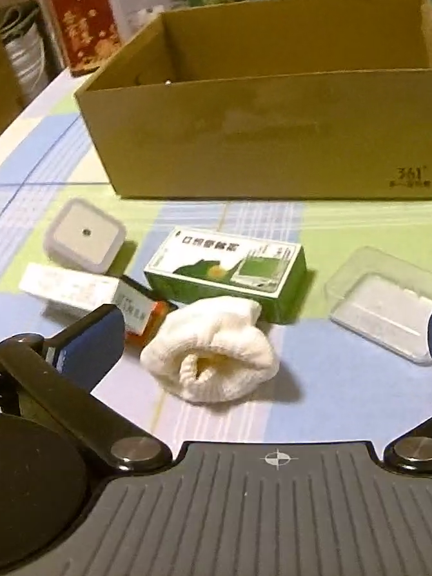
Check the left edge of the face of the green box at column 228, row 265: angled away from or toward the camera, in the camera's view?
away from the camera
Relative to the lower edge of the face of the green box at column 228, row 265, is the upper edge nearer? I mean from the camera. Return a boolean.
false
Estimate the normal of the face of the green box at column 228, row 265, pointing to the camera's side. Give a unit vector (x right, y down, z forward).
x=-0.24, y=-0.64, z=-0.73
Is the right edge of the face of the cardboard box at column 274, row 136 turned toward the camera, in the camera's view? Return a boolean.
true
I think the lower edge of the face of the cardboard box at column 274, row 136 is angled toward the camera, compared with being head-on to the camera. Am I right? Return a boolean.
false
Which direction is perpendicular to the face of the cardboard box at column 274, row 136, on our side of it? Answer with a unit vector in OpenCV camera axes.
x=-0.27, y=0.78, z=-0.57
